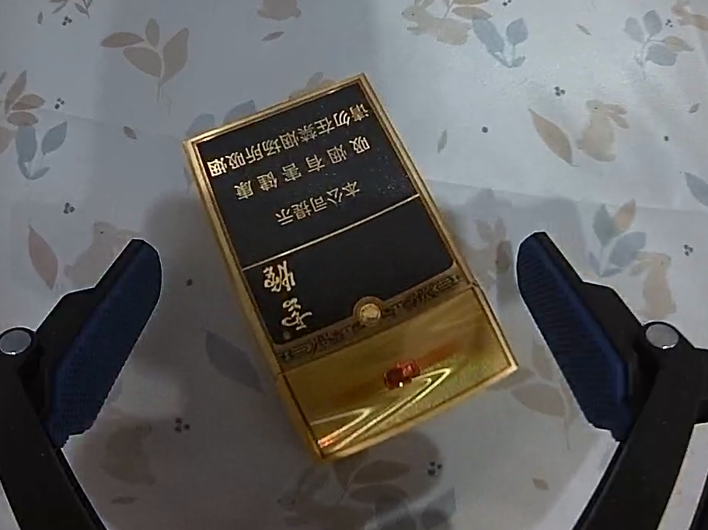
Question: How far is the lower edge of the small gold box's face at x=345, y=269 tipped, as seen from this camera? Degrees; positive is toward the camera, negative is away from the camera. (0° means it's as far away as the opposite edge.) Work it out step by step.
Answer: Normal (right, down, forward): [0.05, -0.14, -0.99]
Result: 7

